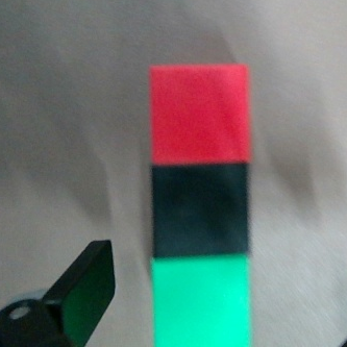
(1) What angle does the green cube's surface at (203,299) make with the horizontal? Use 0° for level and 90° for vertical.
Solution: 4°
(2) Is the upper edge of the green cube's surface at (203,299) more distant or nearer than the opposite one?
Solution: Nearer
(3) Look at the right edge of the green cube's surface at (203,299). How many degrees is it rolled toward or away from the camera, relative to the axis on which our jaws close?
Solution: 4° away from the camera
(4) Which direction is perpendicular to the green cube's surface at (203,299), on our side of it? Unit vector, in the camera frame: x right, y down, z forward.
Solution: (-0.14, 0.10, -0.99)
